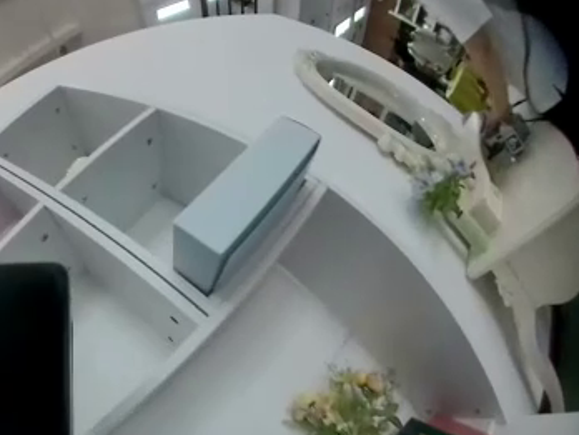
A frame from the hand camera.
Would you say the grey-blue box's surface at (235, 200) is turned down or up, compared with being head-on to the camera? Up
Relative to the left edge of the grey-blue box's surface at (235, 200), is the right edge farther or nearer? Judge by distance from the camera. Farther
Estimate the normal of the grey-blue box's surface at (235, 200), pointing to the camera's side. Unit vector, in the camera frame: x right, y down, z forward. (0.36, -0.59, -0.72)
